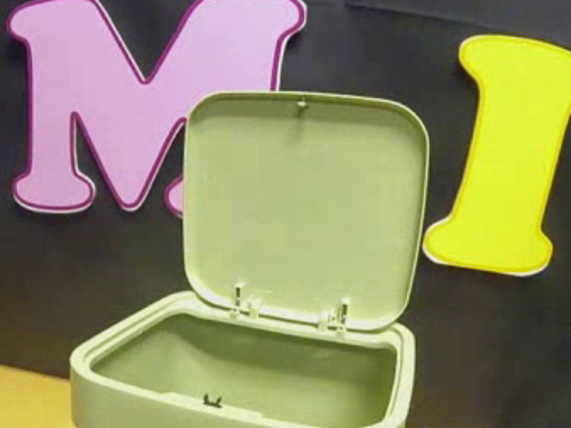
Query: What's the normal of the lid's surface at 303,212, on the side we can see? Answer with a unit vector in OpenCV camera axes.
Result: [-0.29, 0.19, -0.94]
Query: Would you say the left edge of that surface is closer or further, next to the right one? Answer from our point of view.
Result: further
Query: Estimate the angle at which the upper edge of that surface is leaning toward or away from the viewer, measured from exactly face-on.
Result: 11° toward
